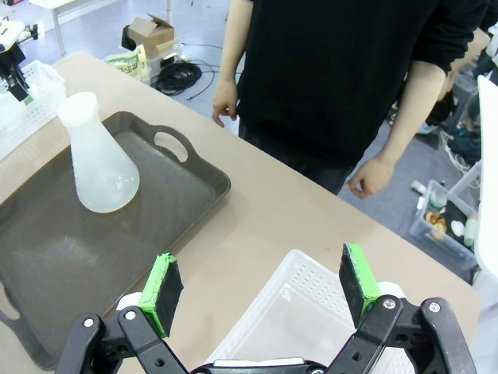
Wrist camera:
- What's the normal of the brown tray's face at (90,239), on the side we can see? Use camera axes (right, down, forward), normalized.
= (0.09, -0.58, -0.81)
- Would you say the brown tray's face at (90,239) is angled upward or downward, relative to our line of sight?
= upward
